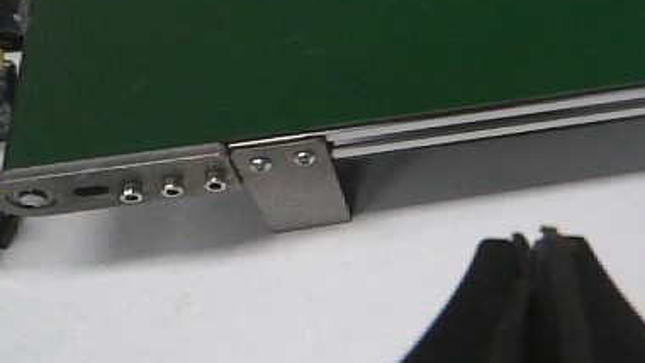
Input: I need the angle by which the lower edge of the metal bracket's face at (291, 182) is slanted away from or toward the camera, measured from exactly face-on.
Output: Away by 61°.
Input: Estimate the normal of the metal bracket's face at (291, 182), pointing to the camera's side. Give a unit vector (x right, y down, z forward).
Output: (0.05, 0.88, -0.48)
